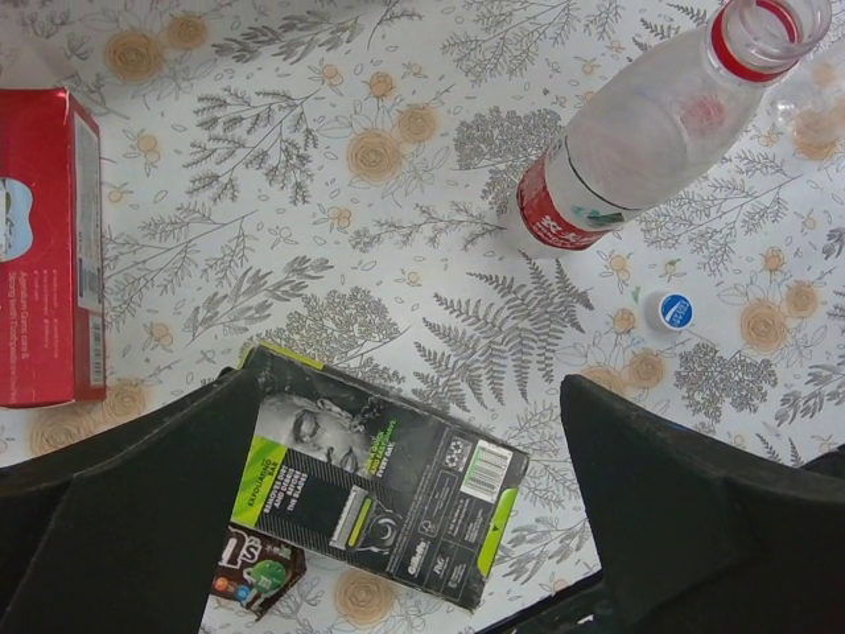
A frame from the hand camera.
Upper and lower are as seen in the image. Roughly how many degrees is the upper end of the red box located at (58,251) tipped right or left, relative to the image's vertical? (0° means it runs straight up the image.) 0 degrees.
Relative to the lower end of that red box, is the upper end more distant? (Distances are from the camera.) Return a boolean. True
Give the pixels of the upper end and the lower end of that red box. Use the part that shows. (57,88) and (59,404)
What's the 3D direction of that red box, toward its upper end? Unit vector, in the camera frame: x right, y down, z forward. x=-0.06, y=-0.99, z=0.09
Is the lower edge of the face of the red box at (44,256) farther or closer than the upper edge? Closer.
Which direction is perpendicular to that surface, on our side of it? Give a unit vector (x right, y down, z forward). x=0.19, y=-0.10, z=-0.98
